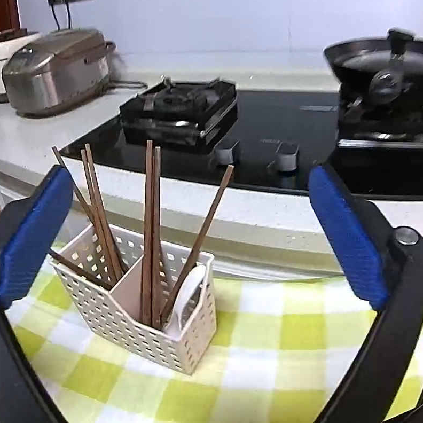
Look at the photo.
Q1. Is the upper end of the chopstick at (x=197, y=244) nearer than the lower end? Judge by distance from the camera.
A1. Yes

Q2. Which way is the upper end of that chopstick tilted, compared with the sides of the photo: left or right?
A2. Right

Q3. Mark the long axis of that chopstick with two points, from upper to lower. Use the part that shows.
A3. (x=231, y=165) and (x=160, y=321)

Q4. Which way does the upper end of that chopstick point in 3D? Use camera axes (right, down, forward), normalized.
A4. (0.36, -0.86, -0.37)

